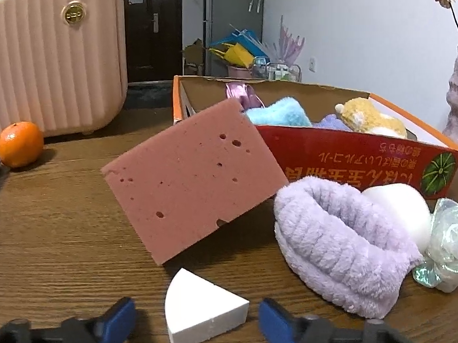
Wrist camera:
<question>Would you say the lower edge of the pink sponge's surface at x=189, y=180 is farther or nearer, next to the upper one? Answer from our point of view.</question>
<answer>Nearer</answer>
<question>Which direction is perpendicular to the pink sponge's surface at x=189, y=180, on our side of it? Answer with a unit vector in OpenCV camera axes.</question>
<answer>x=0.23, y=-0.19, z=-0.96</answer>
